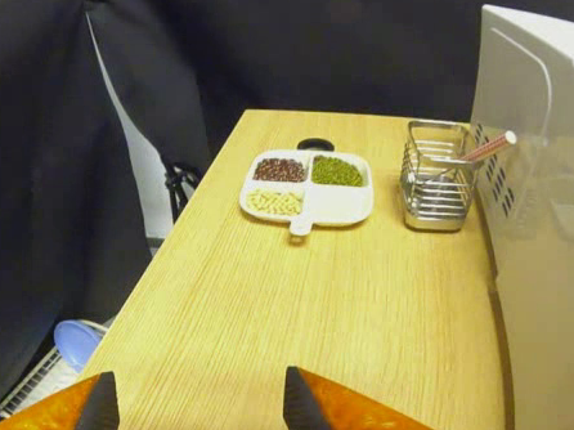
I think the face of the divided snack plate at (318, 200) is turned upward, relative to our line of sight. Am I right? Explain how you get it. Normal (right, down, forward): x=0.00, y=-0.77, z=-0.64
Result: Yes
